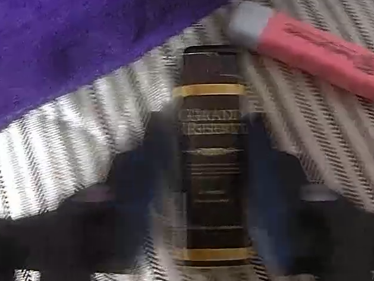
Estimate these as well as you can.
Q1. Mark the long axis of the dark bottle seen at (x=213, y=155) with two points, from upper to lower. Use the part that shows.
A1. (x=209, y=43) and (x=216, y=266)

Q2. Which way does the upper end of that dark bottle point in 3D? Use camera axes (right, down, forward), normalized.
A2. x=-0.01, y=-0.99, z=0.15

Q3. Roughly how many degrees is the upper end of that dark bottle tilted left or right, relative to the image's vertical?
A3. Left by 2 degrees.

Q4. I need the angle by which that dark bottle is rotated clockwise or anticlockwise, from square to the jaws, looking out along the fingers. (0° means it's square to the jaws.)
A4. Anticlockwise by 2 degrees.

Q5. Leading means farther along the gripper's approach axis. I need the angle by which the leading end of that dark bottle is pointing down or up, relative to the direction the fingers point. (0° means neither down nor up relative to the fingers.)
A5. Up by 49 degrees.

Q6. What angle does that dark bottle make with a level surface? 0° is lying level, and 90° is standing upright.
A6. 3 degrees.

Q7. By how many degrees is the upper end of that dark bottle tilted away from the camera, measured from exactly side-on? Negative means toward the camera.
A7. 7

